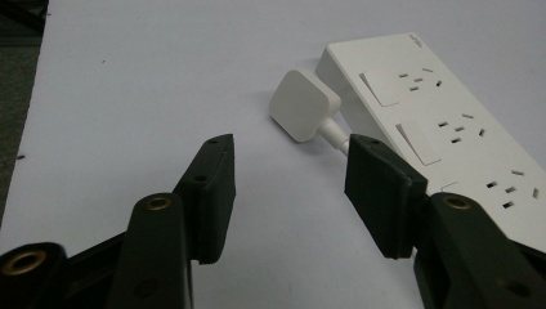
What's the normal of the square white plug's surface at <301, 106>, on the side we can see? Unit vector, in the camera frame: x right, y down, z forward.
[-0.61, 0.24, -0.75]
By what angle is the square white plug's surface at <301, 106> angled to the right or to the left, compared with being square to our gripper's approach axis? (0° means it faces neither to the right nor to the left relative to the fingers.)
left by 37 deg
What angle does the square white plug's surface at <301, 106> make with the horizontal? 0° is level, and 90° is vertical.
64 deg
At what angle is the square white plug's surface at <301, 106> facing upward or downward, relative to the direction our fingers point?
0 deg
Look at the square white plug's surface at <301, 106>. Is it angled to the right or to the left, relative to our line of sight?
left
